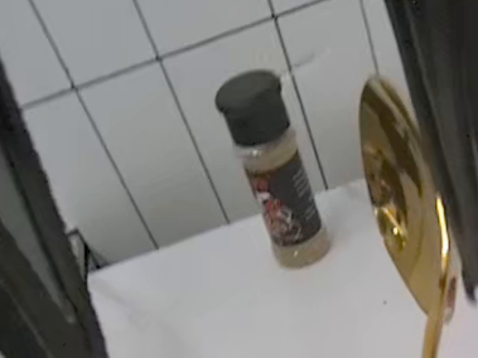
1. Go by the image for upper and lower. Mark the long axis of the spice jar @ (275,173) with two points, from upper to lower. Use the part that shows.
(240,72) and (308,264)
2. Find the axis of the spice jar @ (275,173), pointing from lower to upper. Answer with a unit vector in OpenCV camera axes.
(-0.33, -0.85, -0.42)
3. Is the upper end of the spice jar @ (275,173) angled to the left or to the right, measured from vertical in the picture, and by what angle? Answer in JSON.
{"direction": "left", "degrees": 20}
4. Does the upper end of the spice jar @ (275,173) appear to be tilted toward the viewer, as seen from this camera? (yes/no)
yes
